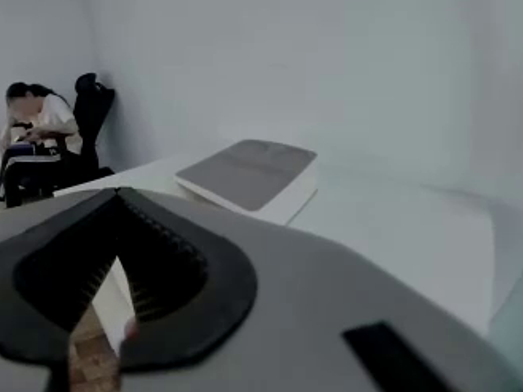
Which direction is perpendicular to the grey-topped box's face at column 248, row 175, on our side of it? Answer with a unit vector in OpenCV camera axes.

(0.03, -0.82, -0.57)

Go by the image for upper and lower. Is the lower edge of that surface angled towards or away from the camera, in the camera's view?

towards

